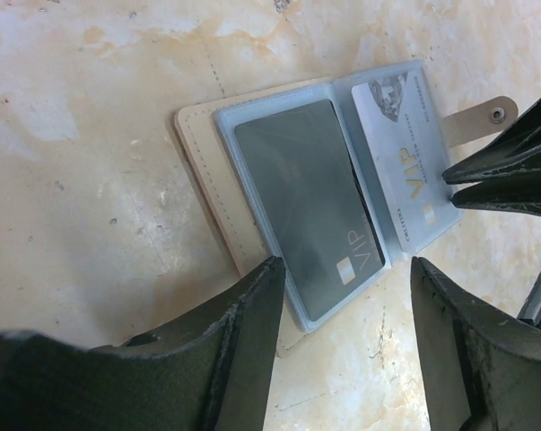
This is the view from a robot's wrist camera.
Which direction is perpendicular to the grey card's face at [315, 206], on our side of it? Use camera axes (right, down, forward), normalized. x=0.53, y=-0.07, z=-0.85
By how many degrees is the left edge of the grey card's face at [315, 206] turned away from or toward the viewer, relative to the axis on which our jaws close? toward the viewer by 43°
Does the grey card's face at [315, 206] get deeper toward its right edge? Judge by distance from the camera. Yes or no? yes
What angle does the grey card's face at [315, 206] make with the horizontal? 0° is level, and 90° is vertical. 1°
